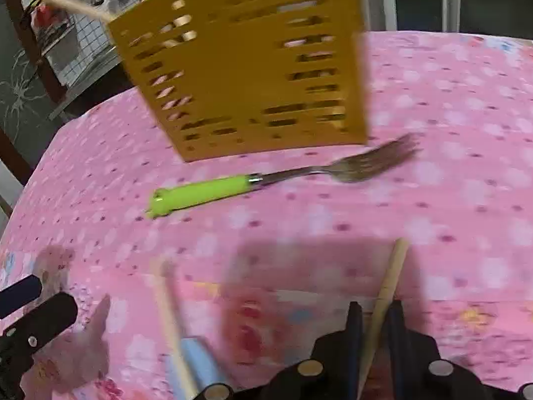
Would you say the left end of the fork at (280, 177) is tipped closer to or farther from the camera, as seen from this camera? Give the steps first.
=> Ends: left (144, 205); right (418, 158)
Axis, right to left (right, down, forward): x=-0.96, y=0.15, z=0.25
Result: farther from the camera
